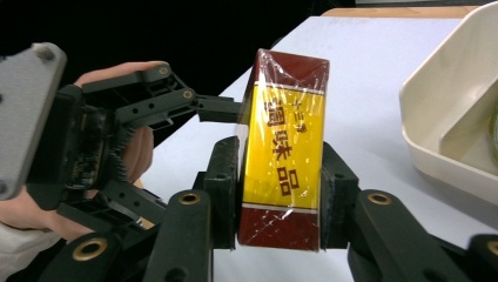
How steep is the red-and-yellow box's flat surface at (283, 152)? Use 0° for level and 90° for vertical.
48°
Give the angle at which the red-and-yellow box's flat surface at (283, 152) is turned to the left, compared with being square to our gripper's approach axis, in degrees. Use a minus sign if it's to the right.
-3
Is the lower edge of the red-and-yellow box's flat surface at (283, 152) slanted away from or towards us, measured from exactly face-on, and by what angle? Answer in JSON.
{"direction": "towards", "degrees": 4}
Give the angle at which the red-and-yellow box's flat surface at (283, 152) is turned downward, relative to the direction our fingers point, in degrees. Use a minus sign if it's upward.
-24
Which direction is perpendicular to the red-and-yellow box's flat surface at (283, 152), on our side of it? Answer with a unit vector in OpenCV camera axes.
x=0.06, y=-0.11, z=-0.99
